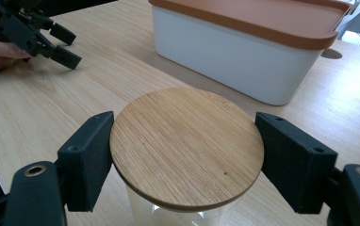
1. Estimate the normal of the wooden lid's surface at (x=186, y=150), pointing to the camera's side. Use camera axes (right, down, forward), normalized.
x=0.05, y=-0.73, z=-0.68
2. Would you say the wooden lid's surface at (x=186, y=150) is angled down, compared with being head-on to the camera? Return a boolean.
false
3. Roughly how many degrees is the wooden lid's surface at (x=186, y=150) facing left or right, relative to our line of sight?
right by 5°
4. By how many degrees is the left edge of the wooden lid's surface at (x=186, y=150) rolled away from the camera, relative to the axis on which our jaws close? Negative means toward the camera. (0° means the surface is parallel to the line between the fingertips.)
1
